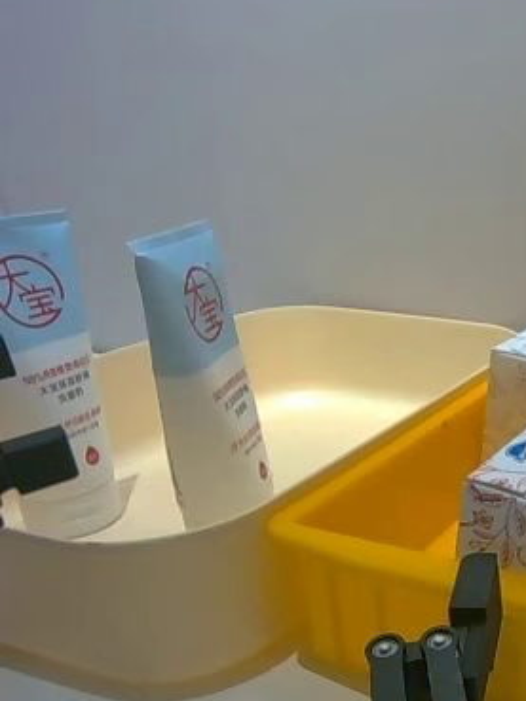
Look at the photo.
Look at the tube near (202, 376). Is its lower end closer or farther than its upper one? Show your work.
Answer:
Ends: lower (230, 520); upper (173, 224)
Axis, upper to lower (right, down, forward): (0.13, 0.98, 0.18)
Result: farther
